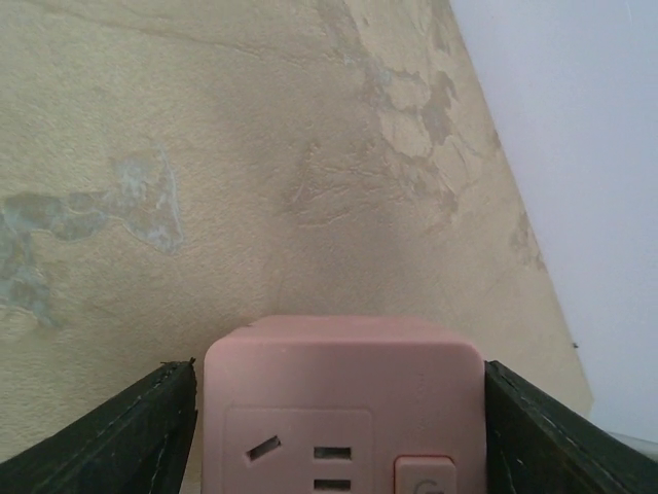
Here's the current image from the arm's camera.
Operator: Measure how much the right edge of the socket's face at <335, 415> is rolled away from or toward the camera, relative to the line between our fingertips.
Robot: Away from the camera by 1°.
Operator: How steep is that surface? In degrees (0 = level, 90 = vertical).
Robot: 41°.
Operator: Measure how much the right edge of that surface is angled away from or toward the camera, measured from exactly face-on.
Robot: Away from the camera by 2°.
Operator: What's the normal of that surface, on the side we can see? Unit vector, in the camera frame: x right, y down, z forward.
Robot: x=0.01, y=-0.10, z=-1.00
